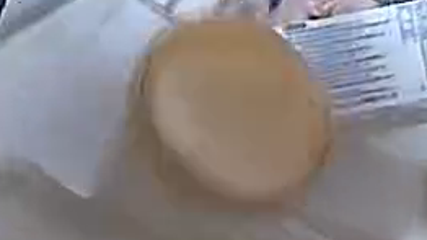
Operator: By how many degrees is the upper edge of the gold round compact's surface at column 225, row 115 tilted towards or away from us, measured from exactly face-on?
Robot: Towards by 1°.
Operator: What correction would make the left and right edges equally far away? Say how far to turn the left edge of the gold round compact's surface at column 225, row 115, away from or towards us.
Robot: Turn it towards us by 7°.
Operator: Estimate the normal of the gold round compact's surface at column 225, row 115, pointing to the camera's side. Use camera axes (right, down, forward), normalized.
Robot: (-0.13, 0.02, -0.99)
